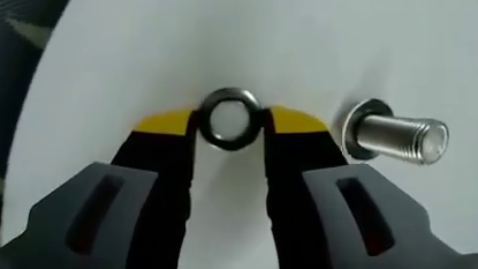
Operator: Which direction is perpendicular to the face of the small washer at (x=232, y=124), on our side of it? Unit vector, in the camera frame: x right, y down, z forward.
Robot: [0.02, 0.17, -0.99]
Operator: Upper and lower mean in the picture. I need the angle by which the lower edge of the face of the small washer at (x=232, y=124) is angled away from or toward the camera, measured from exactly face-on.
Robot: away by 7 degrees
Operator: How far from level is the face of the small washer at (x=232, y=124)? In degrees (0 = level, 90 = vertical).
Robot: 1 degree
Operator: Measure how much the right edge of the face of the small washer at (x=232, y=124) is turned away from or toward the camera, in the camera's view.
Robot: 0 degrees
